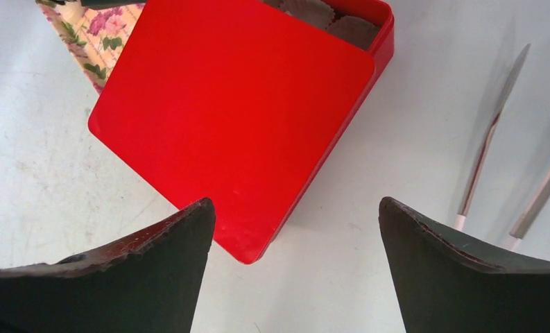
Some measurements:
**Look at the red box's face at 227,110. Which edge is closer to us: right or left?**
Right

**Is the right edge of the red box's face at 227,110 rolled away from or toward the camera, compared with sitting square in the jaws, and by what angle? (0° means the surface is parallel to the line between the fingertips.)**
Toward by 18°

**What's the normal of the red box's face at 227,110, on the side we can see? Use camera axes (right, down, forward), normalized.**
x=-0.39, y=-0.06, z=-0.92

